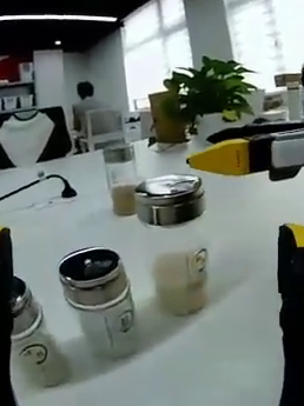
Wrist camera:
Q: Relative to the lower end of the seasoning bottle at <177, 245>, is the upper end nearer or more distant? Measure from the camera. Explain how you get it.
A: Ends: upper <170, 174>; lower <182, 315>
Axis, lower to upper (right, down, forward): (-0.11, -0.93, -0.36)
Result: nearer
